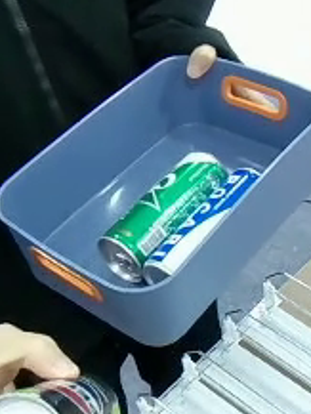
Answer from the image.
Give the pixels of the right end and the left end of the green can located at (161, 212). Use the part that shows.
(217, 160) and (107, 265)

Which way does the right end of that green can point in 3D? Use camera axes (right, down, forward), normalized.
[0.64, -0.61, 0.47]

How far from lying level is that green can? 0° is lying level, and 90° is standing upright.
1 degree

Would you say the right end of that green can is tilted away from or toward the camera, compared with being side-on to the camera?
away from the camera

